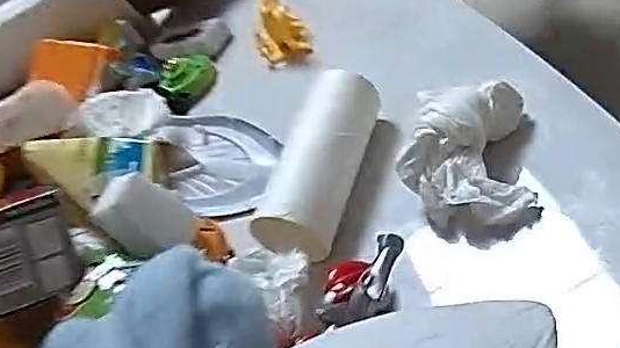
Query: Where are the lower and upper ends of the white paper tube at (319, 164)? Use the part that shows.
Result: (281, 254) and (357, 75)
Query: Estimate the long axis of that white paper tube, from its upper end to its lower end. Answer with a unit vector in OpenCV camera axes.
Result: x=-0.32, y=0.77, z=-0.56
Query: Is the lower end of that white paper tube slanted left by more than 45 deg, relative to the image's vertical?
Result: no
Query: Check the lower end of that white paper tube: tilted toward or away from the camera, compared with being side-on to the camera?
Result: toward the camera
